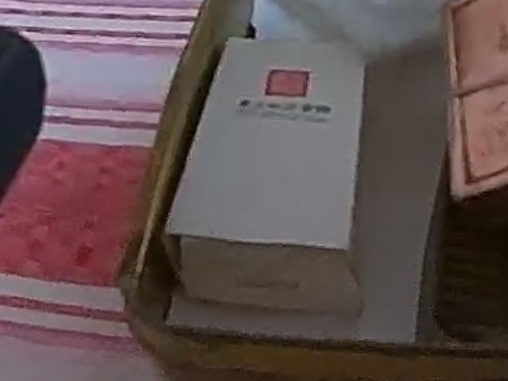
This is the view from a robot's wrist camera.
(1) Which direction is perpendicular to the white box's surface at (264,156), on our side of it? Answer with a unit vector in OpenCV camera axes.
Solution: x=-0.03, y=-0.66, z=-0.75
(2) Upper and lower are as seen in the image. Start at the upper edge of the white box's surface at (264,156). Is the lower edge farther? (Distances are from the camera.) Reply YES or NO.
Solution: NO
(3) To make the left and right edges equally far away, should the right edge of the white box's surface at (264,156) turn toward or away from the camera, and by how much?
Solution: Turn it 1° away from the camera
